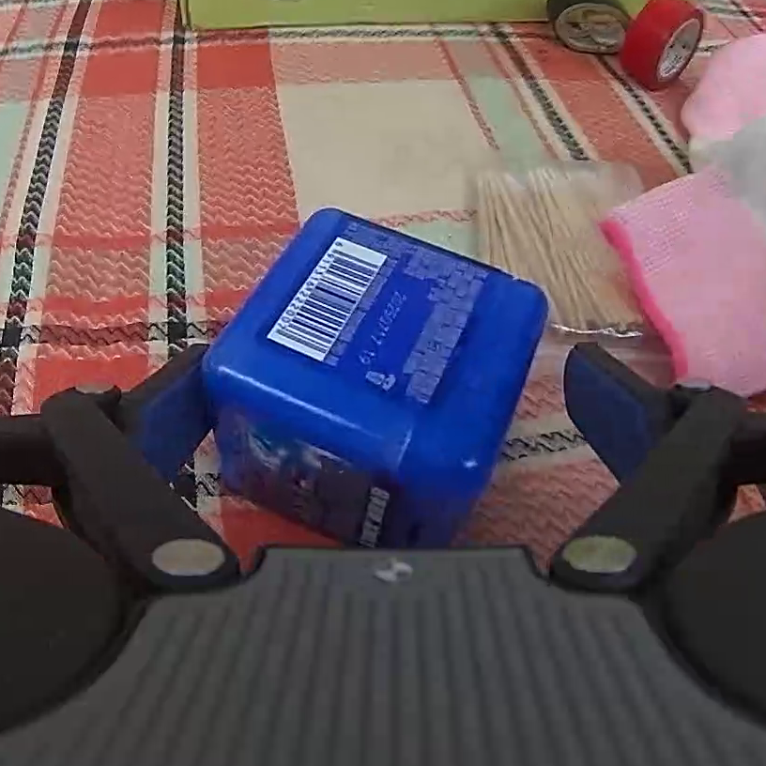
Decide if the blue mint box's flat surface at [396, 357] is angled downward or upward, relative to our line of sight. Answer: Upward
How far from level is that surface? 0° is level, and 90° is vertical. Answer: 2°
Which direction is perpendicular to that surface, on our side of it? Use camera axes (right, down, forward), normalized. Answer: (0.09, -0.52, -0.85)
